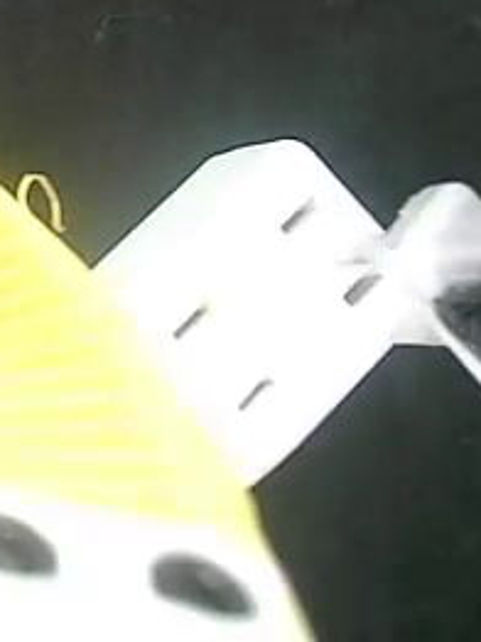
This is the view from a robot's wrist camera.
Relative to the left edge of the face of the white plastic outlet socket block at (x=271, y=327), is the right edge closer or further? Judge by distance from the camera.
Further.
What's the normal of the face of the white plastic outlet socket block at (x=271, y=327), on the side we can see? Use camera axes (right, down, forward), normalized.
x=0.43, y=-0.06, z=-0.90
